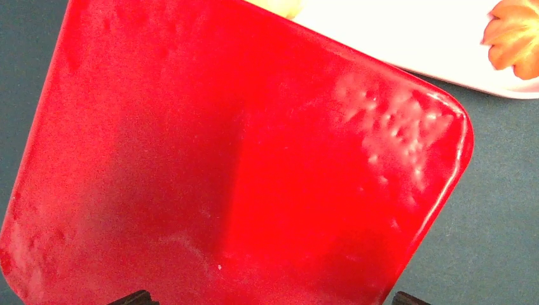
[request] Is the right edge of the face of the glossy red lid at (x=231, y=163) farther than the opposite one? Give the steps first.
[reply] Normal (right, down, forward): x=-0.26, y=0.06, z=-0.96
Result: No.
